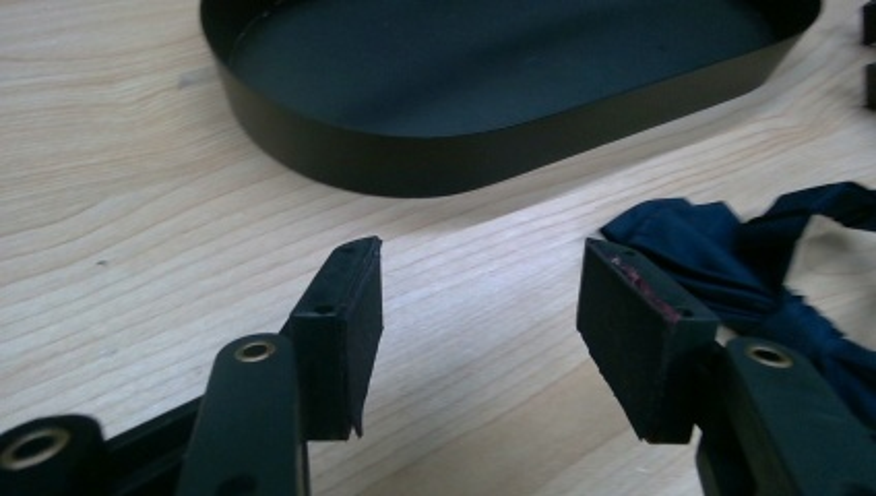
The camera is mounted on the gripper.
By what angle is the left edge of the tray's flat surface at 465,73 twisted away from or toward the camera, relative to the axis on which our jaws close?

Toward by 6 degrees

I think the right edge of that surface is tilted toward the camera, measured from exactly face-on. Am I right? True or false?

False

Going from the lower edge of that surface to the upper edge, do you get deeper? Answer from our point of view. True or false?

True

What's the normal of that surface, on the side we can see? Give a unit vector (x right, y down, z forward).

(0.10, -0.53, -0.84)

